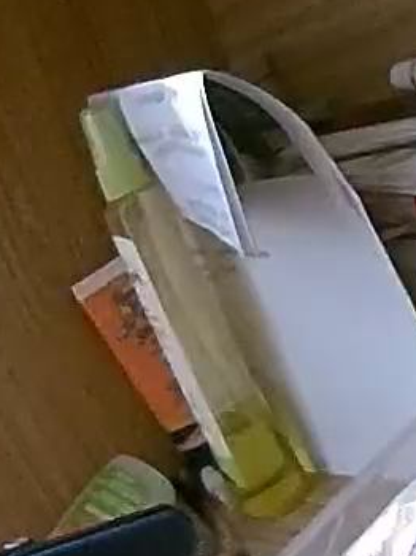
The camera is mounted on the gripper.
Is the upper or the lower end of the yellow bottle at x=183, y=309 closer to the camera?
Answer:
the upper end
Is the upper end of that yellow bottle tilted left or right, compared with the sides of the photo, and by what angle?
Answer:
25° left
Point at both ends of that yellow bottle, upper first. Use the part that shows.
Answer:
x=97, y=99 and x=287, y=511
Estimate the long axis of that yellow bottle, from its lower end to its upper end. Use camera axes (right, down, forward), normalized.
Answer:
(-0.44, -0.88, -0.20)
